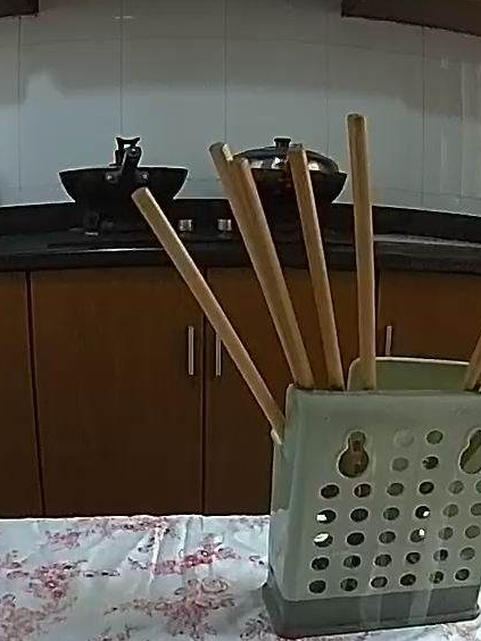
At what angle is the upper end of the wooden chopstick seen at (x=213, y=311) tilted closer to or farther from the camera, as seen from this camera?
31 deg closer to the camera.
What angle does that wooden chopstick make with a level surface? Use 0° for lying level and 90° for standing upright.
54 deg.
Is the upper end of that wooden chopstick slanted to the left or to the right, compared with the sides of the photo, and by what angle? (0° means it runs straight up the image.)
31 deg to the left.
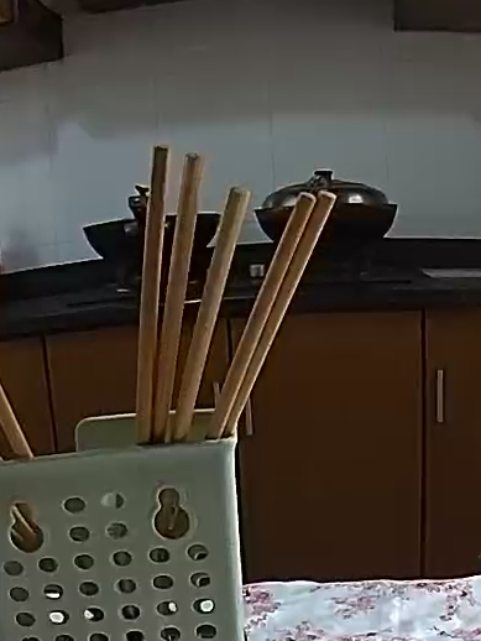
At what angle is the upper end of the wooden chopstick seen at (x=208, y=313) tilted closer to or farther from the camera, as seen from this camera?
27 deg closer to the camera.
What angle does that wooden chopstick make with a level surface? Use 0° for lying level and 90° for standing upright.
62 deg.
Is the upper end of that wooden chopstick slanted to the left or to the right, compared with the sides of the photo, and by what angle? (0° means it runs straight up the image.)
15 deg to the right.
